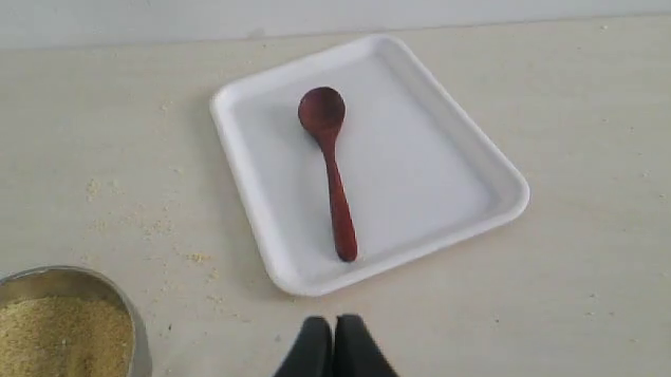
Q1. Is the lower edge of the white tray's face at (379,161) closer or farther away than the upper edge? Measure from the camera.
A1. closer

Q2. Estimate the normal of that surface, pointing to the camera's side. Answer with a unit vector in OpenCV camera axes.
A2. x=-0.13, y=-0.67, z=-0.73

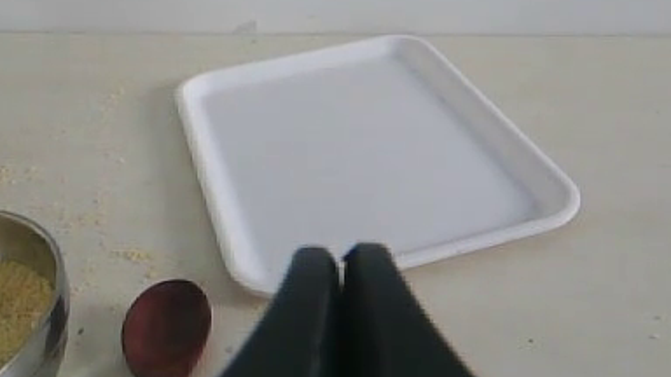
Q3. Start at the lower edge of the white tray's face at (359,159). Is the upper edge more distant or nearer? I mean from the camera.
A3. more distant

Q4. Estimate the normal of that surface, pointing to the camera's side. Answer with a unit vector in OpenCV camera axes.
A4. x=-0.06, y=-0.82, z=-0.56

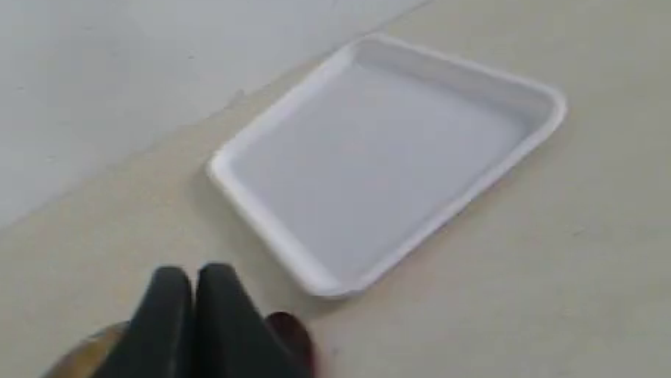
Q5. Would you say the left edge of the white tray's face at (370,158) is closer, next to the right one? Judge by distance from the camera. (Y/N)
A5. N

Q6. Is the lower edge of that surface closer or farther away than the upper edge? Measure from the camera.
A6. closer

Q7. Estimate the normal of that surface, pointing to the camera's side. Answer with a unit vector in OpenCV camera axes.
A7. x=-0.49, y=-0.69, z=-0.53

